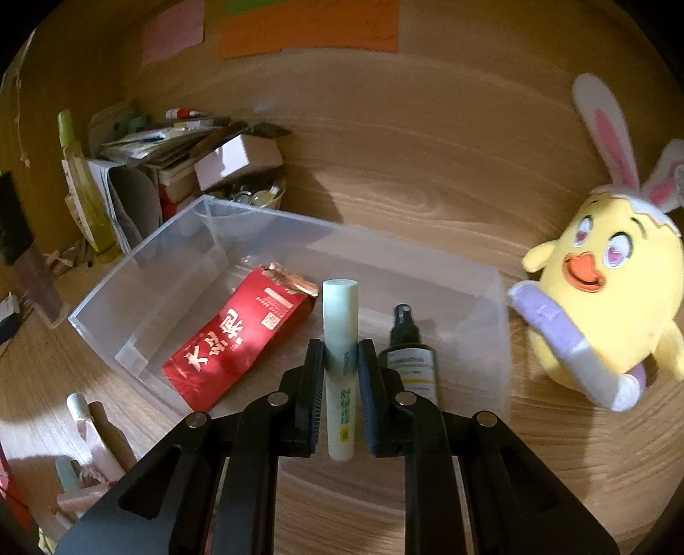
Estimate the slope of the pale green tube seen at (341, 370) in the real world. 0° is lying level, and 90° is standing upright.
54°.
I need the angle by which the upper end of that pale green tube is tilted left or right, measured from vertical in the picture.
1° left.
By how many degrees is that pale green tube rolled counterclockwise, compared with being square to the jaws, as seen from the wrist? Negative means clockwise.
1
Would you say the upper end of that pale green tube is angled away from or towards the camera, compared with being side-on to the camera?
Towards.
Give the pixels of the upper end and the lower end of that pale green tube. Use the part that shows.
(339, 279) and (342, 461)
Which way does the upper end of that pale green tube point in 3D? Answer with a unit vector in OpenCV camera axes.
x=-0.01, y=-0.99, z=-0.14
